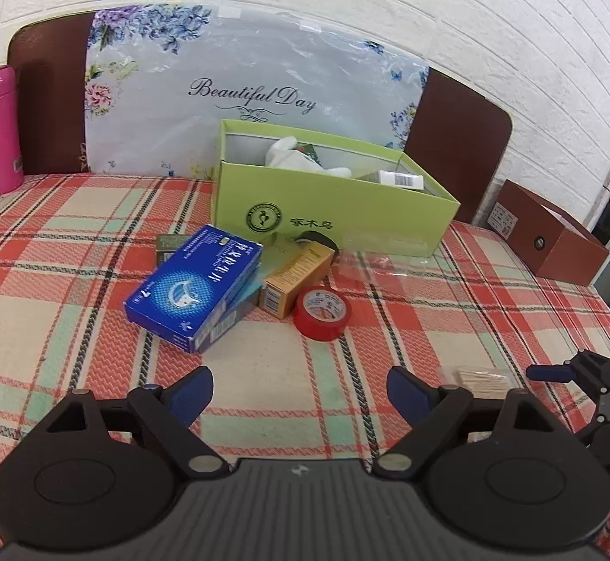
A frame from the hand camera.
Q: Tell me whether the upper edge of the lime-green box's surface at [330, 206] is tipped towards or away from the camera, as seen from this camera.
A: Towards the camera.
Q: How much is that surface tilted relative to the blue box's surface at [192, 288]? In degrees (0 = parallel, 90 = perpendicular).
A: 90°.
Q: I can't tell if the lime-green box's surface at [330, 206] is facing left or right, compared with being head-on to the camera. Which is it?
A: Right.
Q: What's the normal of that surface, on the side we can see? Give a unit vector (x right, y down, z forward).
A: (0.21, 0.70, -0.68)
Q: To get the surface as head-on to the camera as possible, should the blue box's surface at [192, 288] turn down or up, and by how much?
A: Turn it down by 44°.
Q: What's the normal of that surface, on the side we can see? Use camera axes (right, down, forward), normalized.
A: (0.24, -0.71, -0.66)
